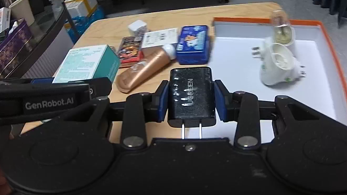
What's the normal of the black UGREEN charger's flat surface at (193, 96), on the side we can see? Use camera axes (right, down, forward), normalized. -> x=-0.11, y=-0.44, z=-0.89
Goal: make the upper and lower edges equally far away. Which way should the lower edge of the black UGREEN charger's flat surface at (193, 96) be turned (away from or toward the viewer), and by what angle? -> turn it 27° away from the viewer
